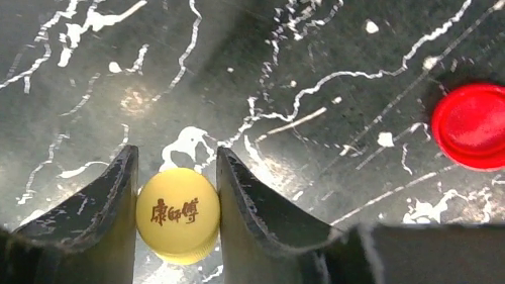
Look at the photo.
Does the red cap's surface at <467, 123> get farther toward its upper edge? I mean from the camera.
no
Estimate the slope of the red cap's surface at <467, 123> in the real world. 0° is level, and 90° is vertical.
6 degrees
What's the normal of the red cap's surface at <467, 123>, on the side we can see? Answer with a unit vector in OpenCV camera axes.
x=-0.30, y=0.30, z=-0.90
